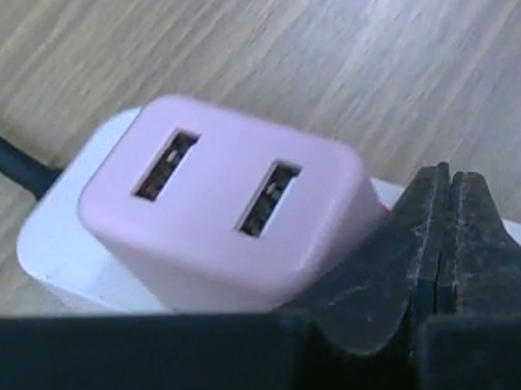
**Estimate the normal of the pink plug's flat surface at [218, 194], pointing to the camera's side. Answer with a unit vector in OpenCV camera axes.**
[-0.28, -0.42, -0.87]

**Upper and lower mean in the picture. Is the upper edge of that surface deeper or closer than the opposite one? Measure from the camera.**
Deeper.

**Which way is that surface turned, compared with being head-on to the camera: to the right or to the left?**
Left.

